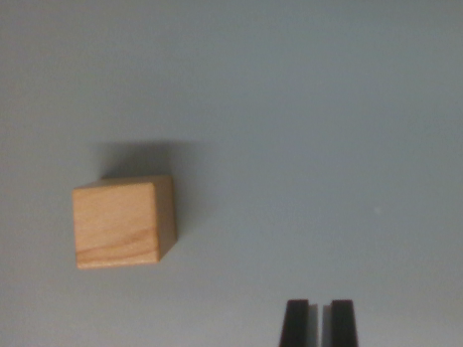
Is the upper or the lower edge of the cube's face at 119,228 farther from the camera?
The lower edge
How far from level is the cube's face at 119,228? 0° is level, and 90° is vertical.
1°
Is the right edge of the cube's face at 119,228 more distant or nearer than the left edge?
Nearer
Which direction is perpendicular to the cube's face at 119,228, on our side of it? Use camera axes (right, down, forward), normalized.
x=-0.13, y=0.09, z=-0.99
